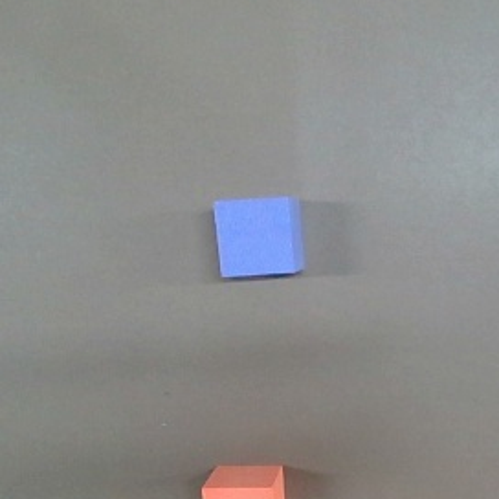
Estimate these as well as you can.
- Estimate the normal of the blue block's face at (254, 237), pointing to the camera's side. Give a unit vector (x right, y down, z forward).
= x=-0.26, y=0.10, z=-0.96
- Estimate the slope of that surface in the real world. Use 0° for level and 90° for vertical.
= 4 deg
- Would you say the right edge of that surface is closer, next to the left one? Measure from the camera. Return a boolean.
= true
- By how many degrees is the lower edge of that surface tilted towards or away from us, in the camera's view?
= 5 deg away
